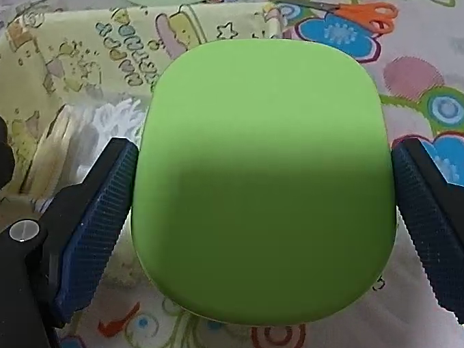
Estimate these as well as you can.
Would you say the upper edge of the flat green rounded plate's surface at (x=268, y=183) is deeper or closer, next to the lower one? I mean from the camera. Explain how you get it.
Normal (right, down, forward): [-0.06, -0.36, -0.93]
Result: Deeper.
